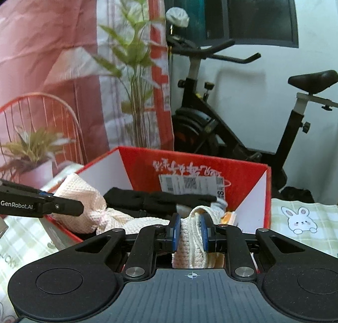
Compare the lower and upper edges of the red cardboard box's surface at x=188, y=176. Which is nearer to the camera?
the upper edge
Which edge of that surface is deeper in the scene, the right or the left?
the left edge
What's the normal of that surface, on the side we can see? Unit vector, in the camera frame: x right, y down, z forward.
(-0.47, 0.35, -0.81)
